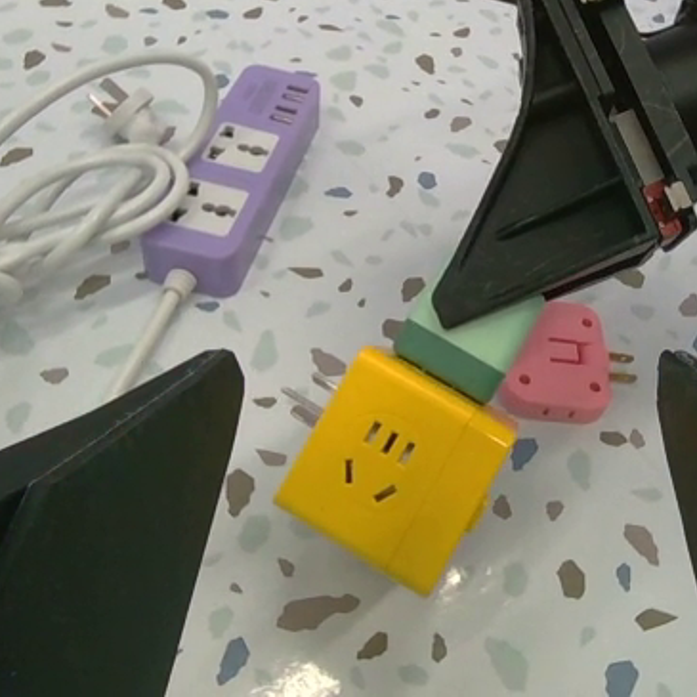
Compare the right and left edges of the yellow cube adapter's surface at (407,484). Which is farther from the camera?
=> the left edge
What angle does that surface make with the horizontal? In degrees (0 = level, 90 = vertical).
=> 34°
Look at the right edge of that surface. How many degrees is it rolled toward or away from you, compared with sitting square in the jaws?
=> toward me by 5°
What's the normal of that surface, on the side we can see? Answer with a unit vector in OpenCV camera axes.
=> [-0.24, -0.08, -0.97]
